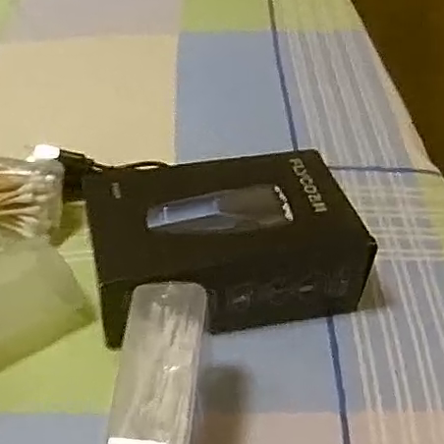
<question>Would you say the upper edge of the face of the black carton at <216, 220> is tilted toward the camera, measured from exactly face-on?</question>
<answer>No.</answer>
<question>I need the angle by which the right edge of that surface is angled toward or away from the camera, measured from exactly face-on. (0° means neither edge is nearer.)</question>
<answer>Away from the camera by 1°.</answer>
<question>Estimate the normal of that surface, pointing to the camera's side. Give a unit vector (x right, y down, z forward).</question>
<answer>x=0.02, y=-0.75, z=-0.66</answer>
